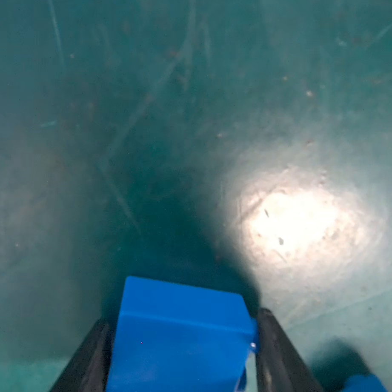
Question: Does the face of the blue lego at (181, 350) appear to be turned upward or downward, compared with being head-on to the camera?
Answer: down

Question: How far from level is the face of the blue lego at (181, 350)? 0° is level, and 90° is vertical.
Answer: 5 deg

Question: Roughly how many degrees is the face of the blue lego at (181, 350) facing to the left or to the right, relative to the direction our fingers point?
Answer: 3 deg right

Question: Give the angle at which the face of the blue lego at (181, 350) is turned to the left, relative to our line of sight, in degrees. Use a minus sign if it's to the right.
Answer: -5

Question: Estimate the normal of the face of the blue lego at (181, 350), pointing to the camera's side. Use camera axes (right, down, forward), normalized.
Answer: x=0.11, y=0.33, z=-0.94

